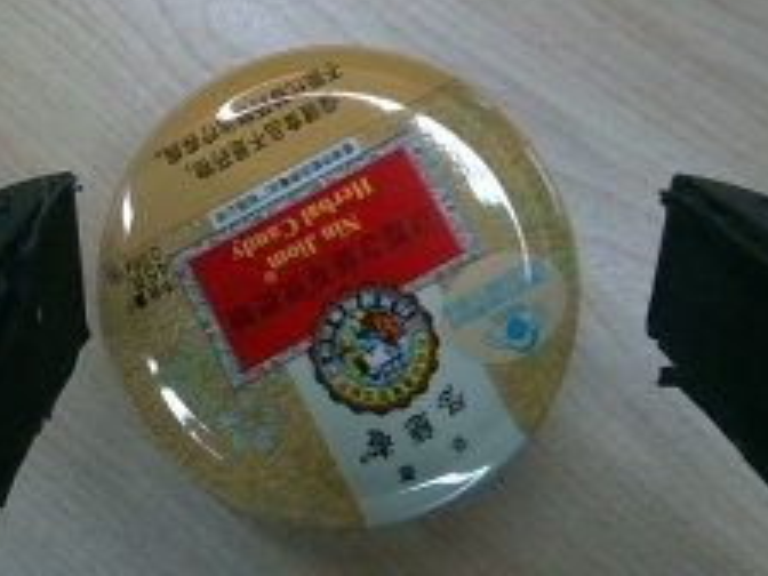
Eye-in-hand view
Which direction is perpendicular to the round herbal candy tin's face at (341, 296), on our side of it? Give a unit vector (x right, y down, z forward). x=0.04, y=-0.03, z=-1.00
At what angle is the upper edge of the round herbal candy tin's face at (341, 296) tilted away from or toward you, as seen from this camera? 1 degree away.
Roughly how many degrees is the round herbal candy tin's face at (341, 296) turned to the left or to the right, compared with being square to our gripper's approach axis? 5 degrees left.
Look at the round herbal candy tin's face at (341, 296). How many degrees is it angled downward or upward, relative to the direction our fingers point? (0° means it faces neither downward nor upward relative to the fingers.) 29 degrees up.
